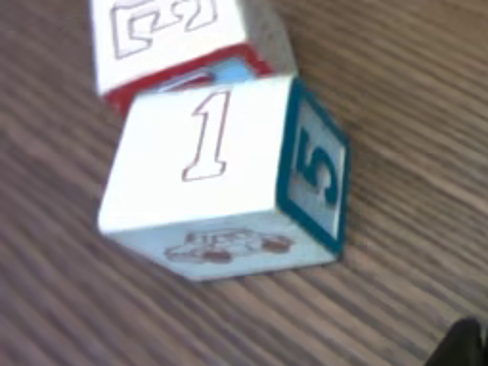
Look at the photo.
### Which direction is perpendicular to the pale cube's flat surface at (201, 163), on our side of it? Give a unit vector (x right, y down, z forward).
(-0.47, -0.40, -0.79)

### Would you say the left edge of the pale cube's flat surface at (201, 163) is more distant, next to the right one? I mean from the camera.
Yes.

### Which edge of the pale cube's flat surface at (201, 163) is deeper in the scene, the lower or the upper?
Upper.

